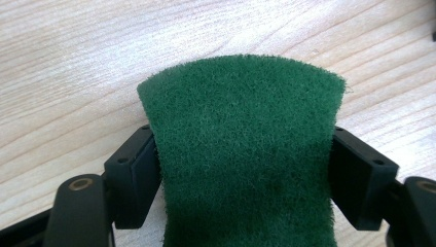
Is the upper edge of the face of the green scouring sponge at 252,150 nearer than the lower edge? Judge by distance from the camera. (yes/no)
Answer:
Yes.
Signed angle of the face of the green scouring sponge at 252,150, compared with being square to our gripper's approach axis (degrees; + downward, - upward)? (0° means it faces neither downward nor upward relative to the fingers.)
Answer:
-13
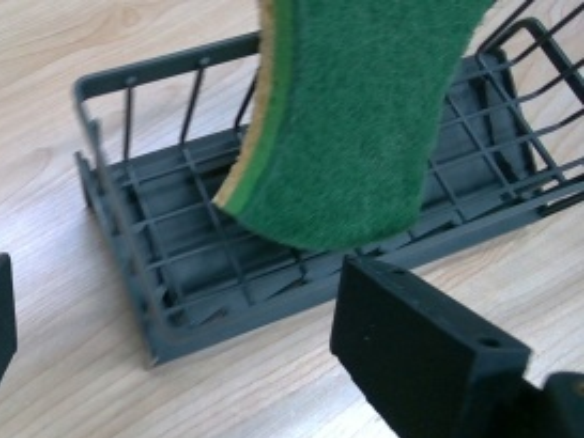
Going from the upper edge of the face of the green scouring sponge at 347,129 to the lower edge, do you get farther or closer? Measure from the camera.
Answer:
Farther.
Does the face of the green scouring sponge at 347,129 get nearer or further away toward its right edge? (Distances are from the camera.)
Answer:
Further away.
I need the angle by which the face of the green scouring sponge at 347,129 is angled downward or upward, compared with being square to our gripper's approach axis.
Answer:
8° downward.
